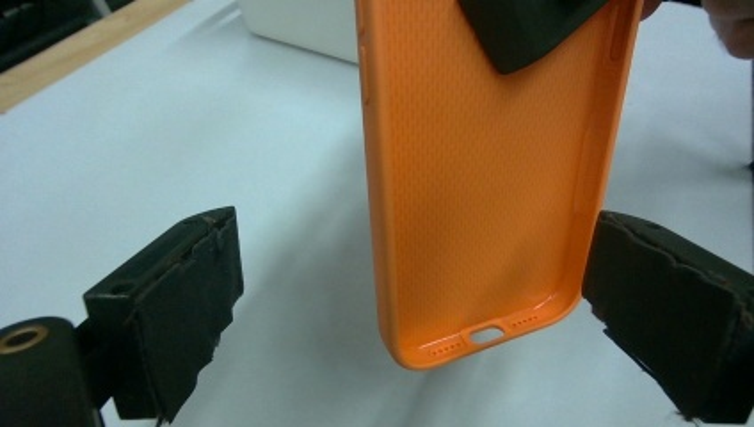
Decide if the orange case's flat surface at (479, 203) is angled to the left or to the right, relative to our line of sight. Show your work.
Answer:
Normal (right, down, forward): [0.32, 0.34, -0.89]
Result: right
